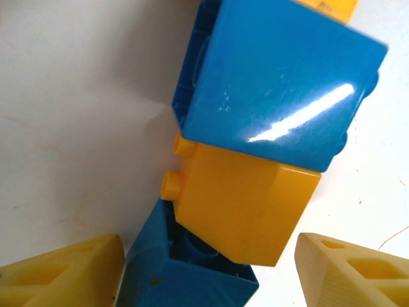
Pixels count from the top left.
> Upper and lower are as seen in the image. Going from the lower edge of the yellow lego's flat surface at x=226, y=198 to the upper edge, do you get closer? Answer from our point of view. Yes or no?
Yes.
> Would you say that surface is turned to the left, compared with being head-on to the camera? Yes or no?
Yes.
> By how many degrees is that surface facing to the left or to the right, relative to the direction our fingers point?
32° left.
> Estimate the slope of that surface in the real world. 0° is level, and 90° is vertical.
45°.
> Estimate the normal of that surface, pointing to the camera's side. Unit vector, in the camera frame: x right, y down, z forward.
(-0.52, 0.12, -0.85)
